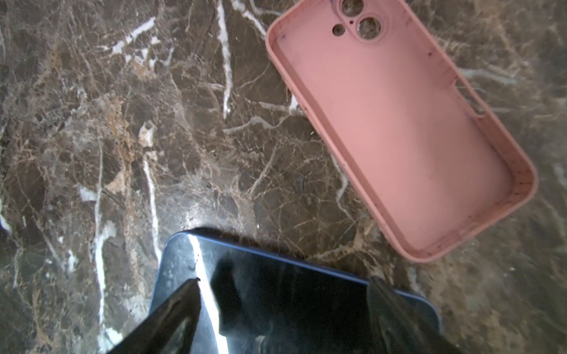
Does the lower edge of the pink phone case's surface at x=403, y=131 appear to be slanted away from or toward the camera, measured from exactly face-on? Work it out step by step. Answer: Normal (right, down, forward): x=-0.12, y=-0.09, z=-0.99
Result: Toward
